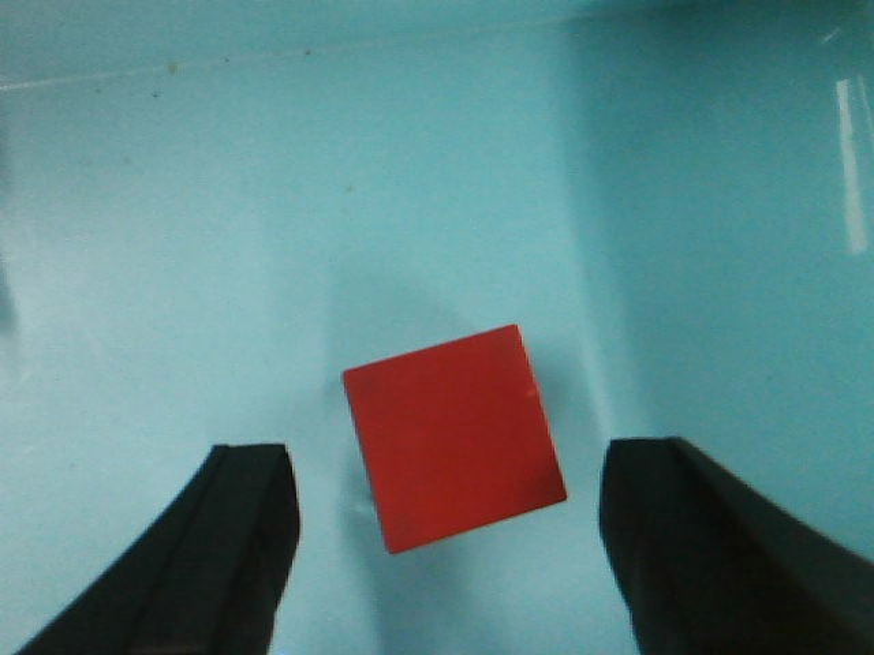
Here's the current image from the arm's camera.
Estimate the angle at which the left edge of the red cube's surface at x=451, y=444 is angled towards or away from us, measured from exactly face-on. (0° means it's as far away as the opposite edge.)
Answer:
6 degrees towards us
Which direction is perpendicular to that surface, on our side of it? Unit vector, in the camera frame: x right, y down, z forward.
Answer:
[0.09, -0.10, -0.99]
